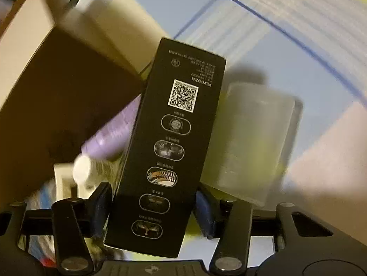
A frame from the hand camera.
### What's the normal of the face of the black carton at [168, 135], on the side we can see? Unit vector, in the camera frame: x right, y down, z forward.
[0.19, -0.11, -0.97]

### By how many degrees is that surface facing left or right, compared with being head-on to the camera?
right by 8 degrees

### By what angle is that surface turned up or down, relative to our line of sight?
up by 7 degrees

